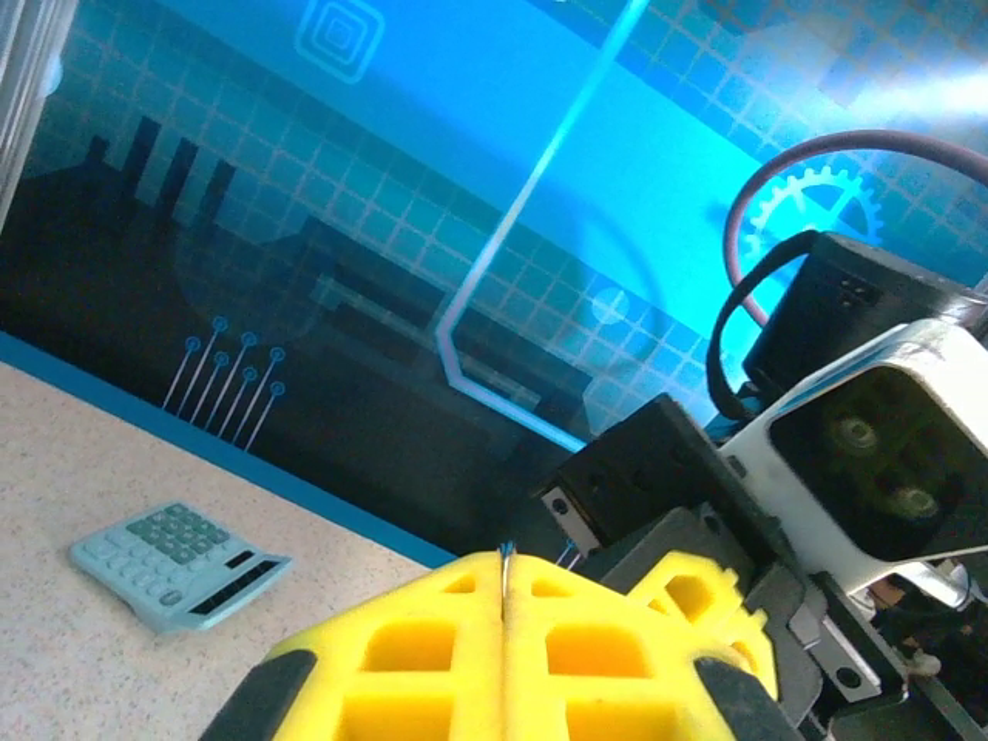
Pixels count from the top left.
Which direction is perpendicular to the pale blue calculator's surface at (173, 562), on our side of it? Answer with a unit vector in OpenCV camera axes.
x=0.39, y=-0.89, z=-0.25
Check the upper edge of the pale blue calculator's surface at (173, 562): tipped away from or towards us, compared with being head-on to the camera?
away
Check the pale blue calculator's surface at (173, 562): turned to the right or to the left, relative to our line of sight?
right
